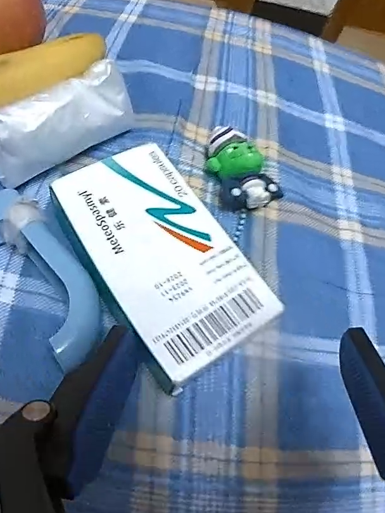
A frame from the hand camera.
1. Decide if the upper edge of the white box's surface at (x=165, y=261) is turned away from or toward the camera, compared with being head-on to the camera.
Away
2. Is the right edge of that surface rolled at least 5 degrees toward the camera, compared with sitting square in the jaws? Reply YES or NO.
NO
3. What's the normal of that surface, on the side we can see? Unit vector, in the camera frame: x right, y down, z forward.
[0.18, -0.46, -0.87]
